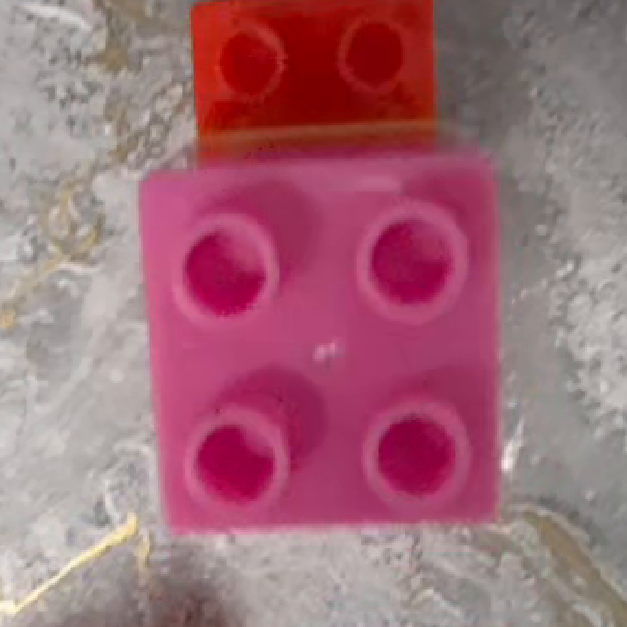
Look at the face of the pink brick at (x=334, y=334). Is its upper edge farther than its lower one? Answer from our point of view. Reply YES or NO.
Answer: NO
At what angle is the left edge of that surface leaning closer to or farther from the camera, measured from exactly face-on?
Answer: 3 degrees closer.
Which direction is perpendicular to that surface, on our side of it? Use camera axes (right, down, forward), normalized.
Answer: [0.03, 0.14, -0.99]
